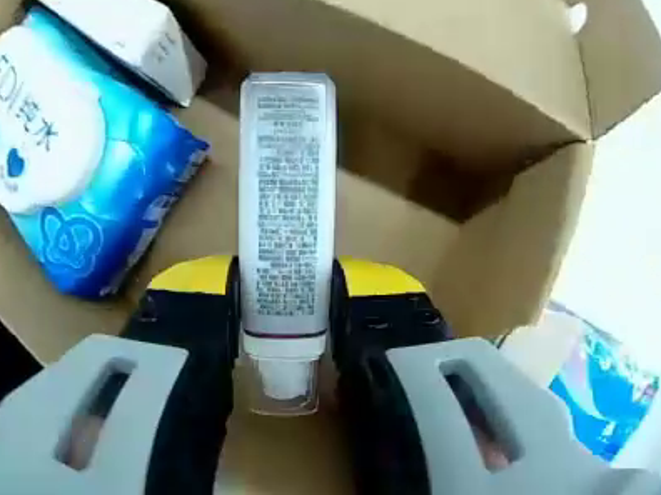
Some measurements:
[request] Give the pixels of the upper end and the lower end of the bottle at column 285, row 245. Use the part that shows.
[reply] column 284, row 73 and column 283, row 414
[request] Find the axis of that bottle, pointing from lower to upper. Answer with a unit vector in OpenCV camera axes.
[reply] [0.02, -0.94, -0.34]
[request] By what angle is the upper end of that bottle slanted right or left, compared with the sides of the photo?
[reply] 0°
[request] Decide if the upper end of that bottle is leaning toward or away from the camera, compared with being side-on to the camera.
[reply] Toward
